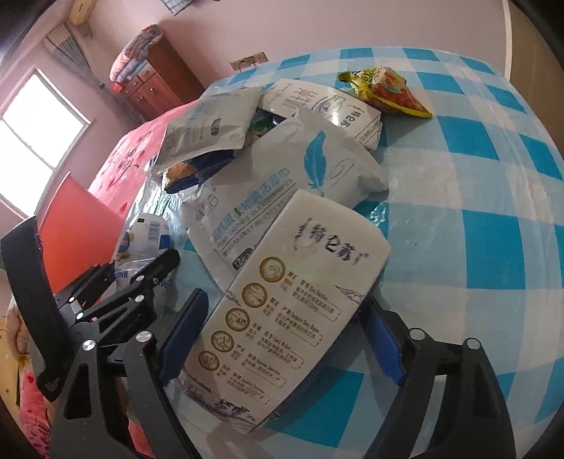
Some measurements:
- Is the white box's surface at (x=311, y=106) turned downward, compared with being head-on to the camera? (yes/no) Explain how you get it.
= Normal (right, down, forward): x=-0.41, y=-0.26, z=-0.87
Result: No.
